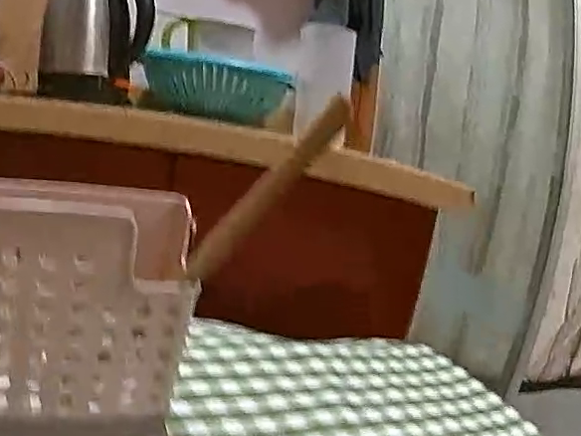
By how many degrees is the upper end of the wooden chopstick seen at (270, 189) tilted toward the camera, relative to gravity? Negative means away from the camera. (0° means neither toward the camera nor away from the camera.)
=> 2
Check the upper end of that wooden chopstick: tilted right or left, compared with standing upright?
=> right
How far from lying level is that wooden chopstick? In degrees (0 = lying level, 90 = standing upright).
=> 56 degrees
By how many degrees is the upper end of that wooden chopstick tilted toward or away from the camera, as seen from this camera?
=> toward the camera by 7 degrees
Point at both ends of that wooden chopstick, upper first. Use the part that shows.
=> (350, 103) and (188, 275)
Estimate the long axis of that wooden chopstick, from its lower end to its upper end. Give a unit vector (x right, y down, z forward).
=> (0.71, -0.69, -0.12)
